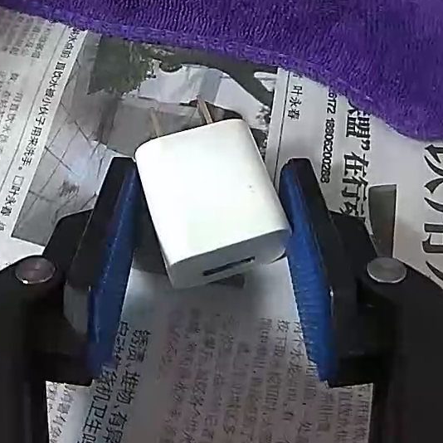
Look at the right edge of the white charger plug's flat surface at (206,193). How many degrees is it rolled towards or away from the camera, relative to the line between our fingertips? 4° towards
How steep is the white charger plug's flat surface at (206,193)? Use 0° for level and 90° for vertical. 3°
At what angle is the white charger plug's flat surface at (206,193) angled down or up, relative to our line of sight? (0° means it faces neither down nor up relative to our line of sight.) 21° up
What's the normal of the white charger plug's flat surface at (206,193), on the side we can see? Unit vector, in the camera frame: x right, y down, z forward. [-0.04, -0.30, -0.95]
